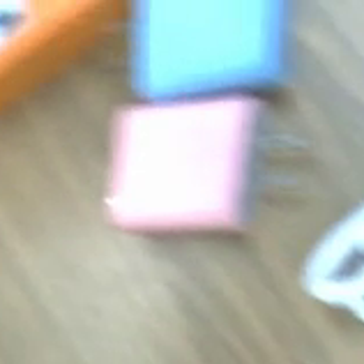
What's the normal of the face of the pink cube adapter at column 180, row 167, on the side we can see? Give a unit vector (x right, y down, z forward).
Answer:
[-0.31, -0.10, -0.95]
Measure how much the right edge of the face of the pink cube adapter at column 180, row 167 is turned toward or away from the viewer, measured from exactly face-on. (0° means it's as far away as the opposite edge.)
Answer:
Toward by 18°.
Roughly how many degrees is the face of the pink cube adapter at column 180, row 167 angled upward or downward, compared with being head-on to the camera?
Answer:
Up by 7°.
